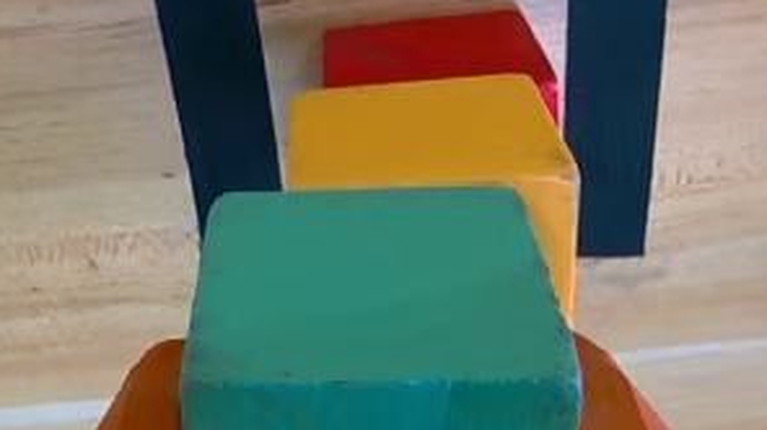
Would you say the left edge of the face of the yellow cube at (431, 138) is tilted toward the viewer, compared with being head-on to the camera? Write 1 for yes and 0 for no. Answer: 0
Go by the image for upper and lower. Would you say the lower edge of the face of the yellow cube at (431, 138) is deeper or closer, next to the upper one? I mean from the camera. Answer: Closer
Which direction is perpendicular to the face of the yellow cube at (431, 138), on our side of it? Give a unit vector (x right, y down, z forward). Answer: (-0.09, -0.86, -0.50)
